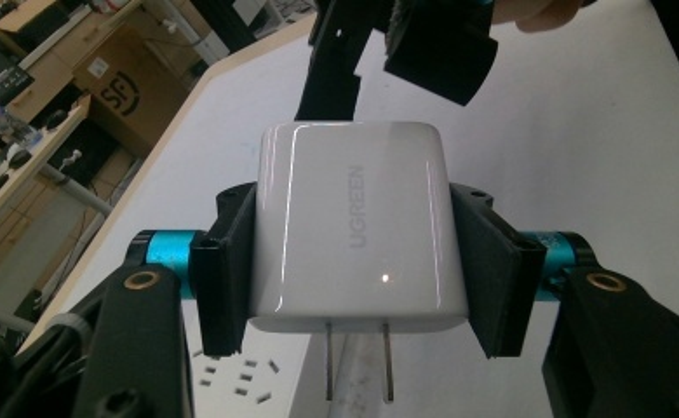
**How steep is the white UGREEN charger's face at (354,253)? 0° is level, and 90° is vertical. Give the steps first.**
Normal (right, down, forward): x=0.00, y=-0.33, z=-0.94
Up: x=-0.48, y=-0.59, z=-0.65
Result: 36°.

